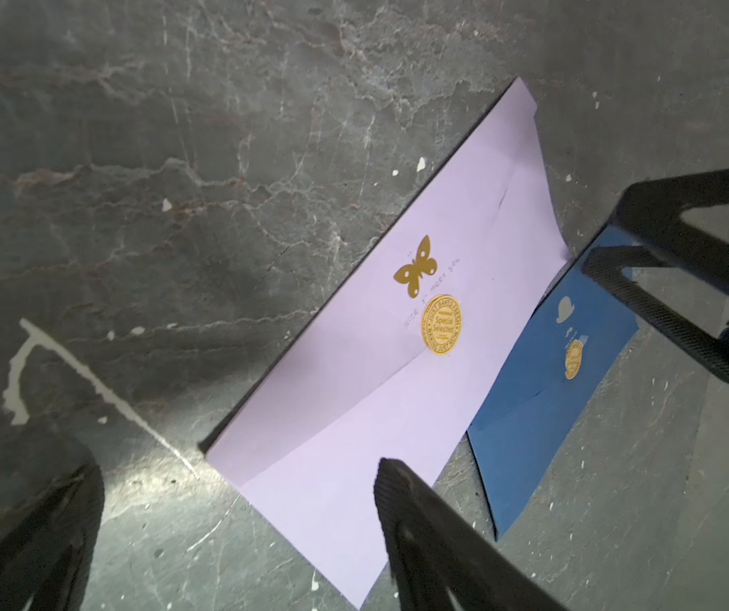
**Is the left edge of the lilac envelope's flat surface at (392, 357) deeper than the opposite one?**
No

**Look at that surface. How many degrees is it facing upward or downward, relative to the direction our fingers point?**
Upward by 19°

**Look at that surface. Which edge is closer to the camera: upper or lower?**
The upper edge

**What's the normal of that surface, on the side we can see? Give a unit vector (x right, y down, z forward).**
(0.73, 0.14, -0.67)

